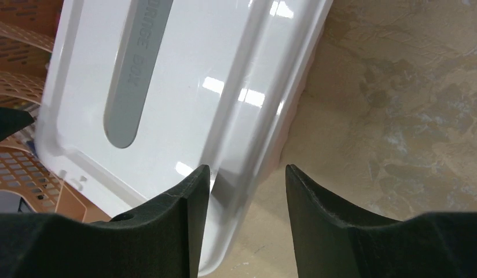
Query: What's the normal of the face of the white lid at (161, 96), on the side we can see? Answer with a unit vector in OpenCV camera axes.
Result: x=-0.48, y=0.04, z=-0.87
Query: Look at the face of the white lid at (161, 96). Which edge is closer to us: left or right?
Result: Right.
